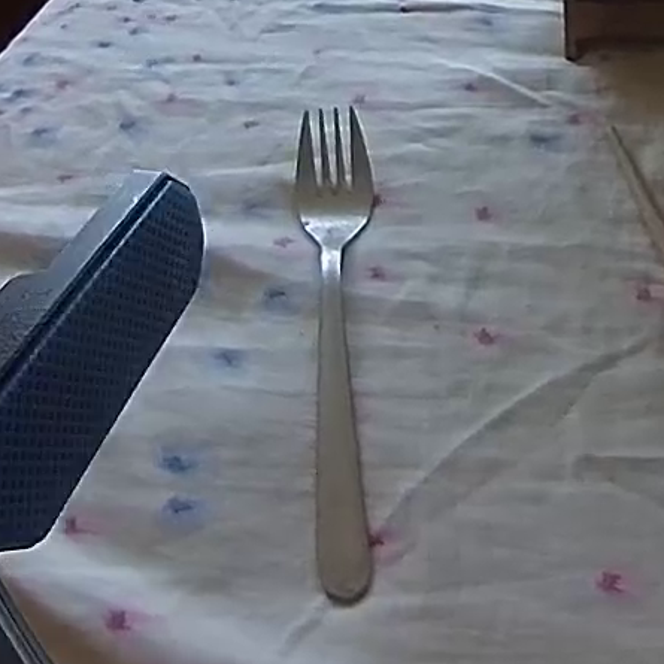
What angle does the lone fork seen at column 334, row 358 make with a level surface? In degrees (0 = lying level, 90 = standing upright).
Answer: 0°
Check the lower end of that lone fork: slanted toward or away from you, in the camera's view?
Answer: toward
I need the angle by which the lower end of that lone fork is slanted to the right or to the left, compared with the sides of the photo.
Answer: 1° right
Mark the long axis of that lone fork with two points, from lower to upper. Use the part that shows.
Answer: column 345, row 605 and column 337, row 107
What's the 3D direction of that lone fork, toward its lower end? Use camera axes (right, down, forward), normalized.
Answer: (-0.01, 0.74, -0.67)
